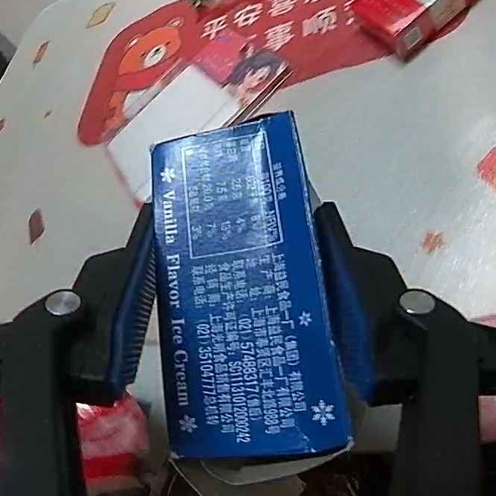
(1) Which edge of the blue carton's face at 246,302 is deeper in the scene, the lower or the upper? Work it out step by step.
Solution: Normal (right, down, forward): x=-0.24, y=-0.25, z=-0.94
Result: upper
